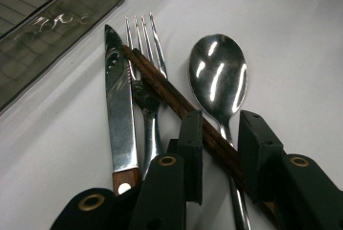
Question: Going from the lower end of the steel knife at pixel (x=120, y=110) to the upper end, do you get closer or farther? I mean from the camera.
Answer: Farther

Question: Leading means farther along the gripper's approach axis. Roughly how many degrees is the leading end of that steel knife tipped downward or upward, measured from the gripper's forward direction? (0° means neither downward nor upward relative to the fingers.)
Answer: Upward by 46 degrees

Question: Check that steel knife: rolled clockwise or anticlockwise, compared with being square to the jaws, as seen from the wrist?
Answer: Anticlockwise

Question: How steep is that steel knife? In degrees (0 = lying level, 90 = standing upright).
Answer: 1 degree

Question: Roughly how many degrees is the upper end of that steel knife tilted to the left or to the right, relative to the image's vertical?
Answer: To the left by 5 degrees

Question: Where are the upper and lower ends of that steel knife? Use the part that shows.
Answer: (x=112, y=25) and (x=128, y=192)

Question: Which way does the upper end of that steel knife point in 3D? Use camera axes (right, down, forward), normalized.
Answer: [-0.18, -0.87, 0.45]

